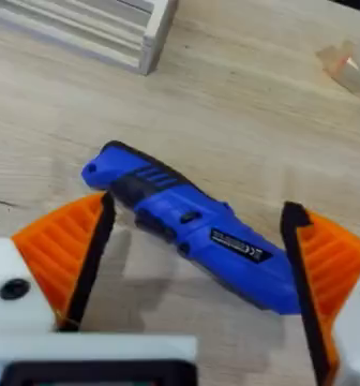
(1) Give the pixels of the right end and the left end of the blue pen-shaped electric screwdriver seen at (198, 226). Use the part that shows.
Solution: (302, 307) and (99, 148)
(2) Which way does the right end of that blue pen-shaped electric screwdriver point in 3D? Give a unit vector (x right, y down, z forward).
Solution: [0.77, 0.59, -0.24]
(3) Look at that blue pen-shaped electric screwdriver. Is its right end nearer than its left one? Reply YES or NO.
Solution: YES
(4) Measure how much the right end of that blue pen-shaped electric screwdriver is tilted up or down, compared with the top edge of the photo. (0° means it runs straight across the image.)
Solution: Down by 38 degrees.
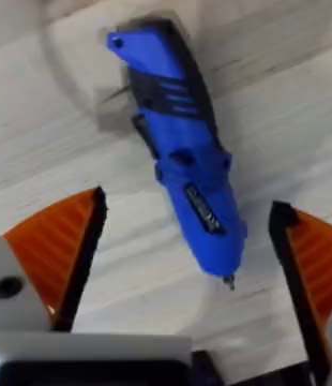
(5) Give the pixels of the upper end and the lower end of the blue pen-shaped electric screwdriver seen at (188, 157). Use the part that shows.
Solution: (145, 21) and (228, 287)
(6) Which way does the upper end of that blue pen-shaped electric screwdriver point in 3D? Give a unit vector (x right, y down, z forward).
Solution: [-0.30, -0.87, -0.38]
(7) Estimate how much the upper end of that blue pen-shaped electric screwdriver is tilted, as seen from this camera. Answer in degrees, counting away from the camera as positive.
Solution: -21
